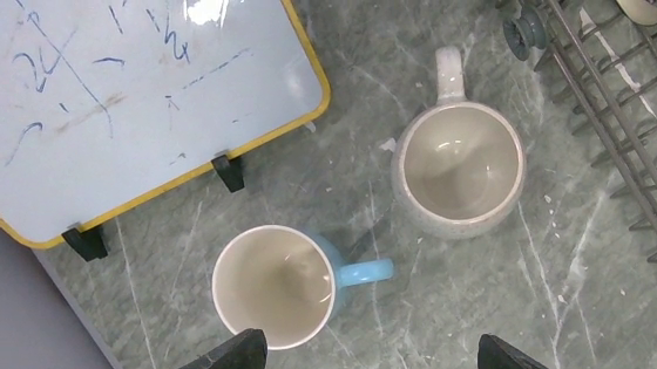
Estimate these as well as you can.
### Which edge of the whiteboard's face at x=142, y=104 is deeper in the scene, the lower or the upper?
The lower edge

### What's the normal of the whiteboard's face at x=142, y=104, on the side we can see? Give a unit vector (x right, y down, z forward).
x=0.05, y=0.42, z=-0.91

